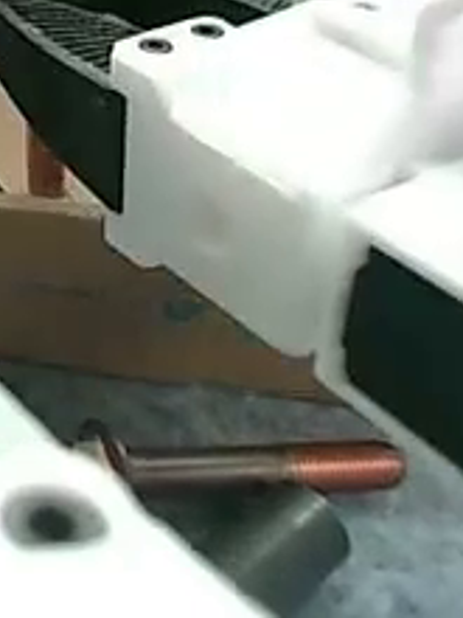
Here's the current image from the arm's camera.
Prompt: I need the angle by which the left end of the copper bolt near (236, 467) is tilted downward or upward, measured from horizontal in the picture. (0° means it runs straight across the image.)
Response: 1° downward.

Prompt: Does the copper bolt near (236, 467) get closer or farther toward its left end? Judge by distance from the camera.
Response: Closer.

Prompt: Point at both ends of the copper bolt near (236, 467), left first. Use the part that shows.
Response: (79, 470) and (404, 463)

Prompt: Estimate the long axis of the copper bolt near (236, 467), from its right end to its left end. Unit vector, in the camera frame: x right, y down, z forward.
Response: [-0.84, 0.04, -0.54]

